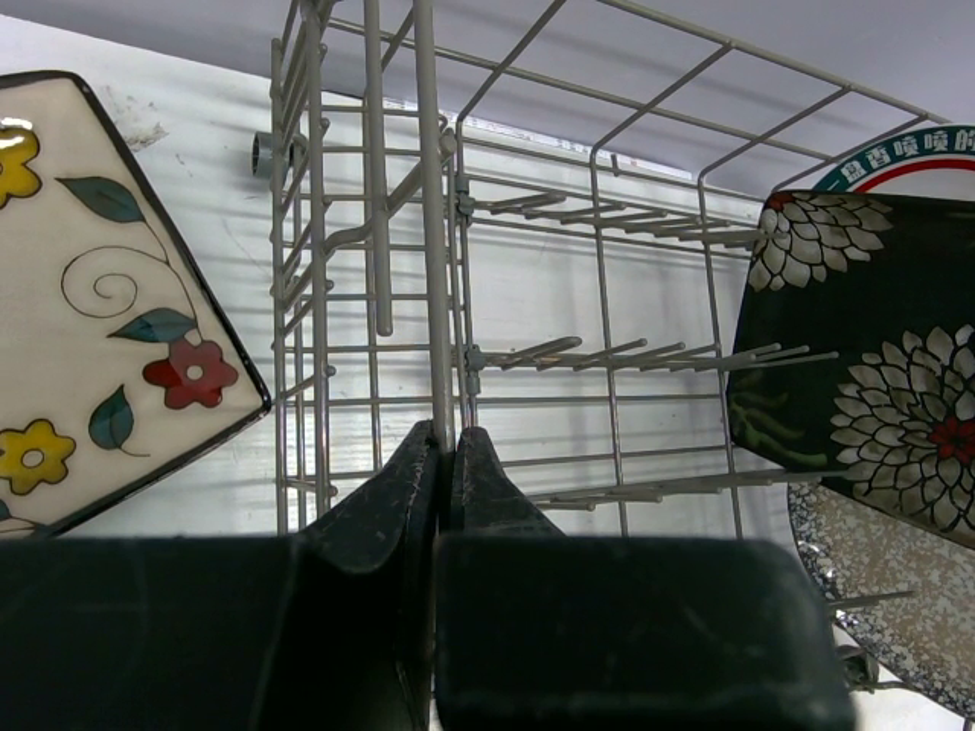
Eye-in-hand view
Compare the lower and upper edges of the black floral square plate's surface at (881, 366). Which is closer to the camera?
upper
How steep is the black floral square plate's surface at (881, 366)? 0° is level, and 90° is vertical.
84°
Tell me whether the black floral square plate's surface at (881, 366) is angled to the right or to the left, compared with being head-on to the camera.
left
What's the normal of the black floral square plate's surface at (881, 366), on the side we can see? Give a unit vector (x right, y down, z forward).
(-0.79, 0.17, -0.59)
